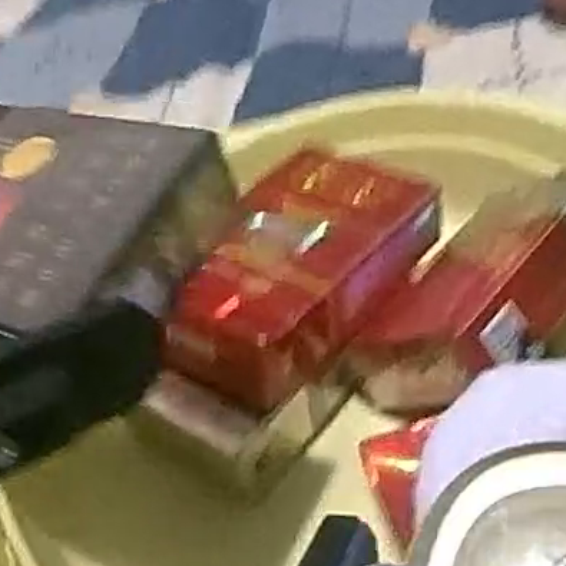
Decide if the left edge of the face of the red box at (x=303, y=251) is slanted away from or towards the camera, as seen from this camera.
away

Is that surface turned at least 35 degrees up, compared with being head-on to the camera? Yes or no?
yes

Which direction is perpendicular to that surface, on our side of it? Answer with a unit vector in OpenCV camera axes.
(-0.17, -0.74, -0.65)

